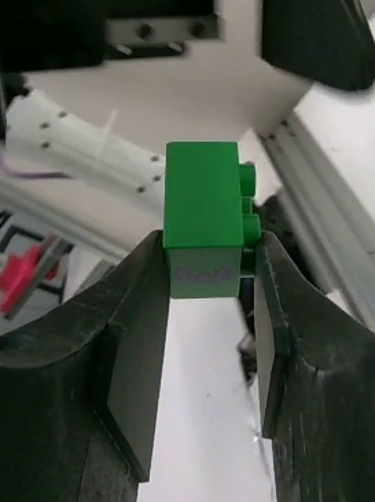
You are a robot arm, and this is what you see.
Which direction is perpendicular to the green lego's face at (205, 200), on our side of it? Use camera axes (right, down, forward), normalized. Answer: (-0.06, -0.43, -0.90)
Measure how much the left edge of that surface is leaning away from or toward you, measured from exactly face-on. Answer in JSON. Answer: {"direction": "away", "degrees": 2}
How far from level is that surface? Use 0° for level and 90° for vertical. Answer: 53 degrees.
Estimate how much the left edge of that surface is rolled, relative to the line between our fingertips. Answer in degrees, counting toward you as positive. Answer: 1
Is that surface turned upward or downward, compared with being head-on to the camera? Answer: Up.
